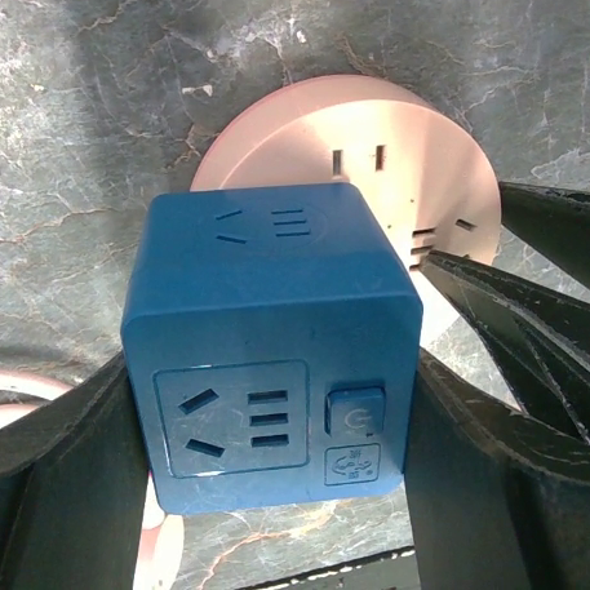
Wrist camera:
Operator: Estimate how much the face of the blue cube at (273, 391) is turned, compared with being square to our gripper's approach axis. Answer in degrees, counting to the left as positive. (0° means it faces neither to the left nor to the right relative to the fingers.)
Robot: -6
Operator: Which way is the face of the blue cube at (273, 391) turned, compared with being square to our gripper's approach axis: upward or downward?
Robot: up
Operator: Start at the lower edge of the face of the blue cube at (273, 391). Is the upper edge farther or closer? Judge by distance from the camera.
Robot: closer
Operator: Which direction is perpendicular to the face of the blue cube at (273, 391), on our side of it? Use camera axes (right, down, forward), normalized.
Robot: x=0.12, y=0.52, z=-0.85
